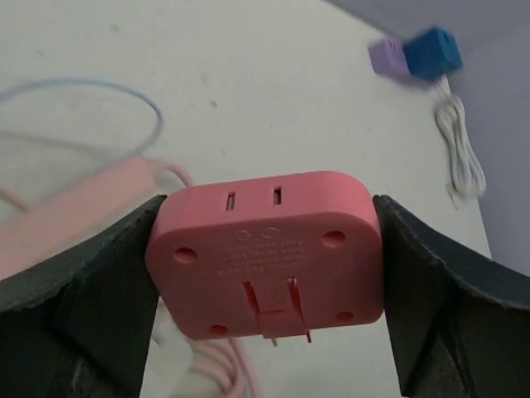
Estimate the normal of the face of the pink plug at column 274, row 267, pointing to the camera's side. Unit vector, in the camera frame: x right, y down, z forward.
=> (-0.04, 0.66, -0.75)
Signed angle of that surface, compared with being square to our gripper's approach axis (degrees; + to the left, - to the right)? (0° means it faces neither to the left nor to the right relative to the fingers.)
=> 0
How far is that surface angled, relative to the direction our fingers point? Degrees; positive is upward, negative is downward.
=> 15
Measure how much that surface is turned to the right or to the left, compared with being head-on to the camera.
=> left by 2 degrees
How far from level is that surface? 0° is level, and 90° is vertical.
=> 68 degrees
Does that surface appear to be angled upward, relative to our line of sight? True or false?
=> false
